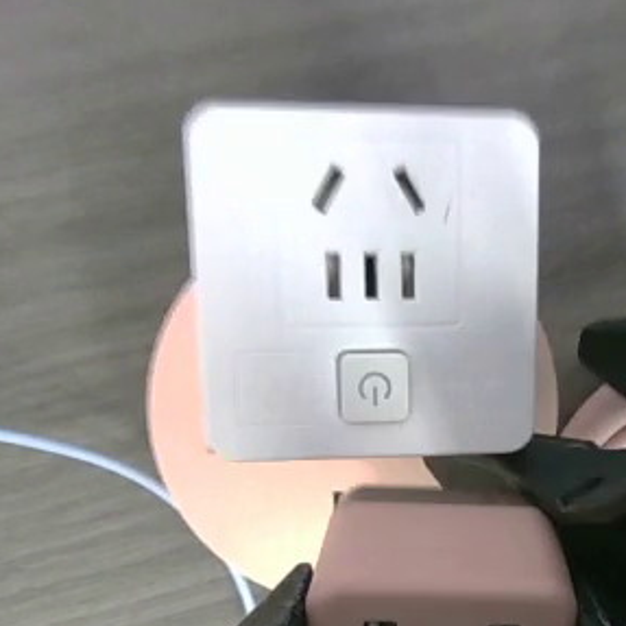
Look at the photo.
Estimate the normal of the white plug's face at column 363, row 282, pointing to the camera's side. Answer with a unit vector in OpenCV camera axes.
[-0.02, 0.03, -1.00]
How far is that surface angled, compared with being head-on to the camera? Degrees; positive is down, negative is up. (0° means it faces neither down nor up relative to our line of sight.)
0
